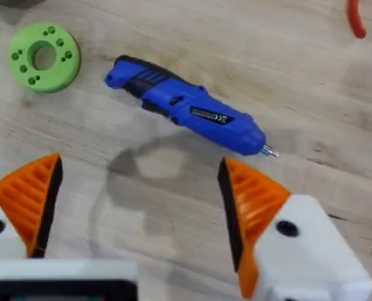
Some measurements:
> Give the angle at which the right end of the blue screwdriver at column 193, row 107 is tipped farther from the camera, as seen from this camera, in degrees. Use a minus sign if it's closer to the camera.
0
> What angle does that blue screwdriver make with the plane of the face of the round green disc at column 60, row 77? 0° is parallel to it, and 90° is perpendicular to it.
4°
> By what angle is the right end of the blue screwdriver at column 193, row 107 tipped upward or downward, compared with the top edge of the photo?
Downward by 30°
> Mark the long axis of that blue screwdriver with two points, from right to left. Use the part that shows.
column 278, row 156 and column 113, row 62
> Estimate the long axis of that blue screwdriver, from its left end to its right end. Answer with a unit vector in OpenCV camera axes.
x=0.86, y=0.51, z=0.05
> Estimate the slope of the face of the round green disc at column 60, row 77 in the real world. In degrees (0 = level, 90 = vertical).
1°
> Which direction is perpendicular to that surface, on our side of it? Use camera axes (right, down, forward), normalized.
x=0.12, y=0.02, z=-0.99
